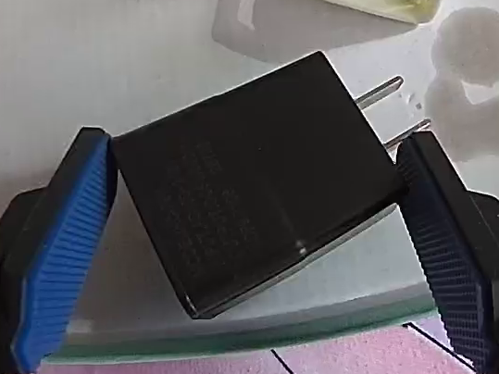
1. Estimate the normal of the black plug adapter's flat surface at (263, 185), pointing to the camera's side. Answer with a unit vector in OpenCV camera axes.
[-0.10, -0.19, -0.98]
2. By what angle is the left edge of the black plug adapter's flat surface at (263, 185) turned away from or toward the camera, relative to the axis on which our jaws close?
6° away from the camera
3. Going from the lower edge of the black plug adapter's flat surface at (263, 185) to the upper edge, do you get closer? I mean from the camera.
no
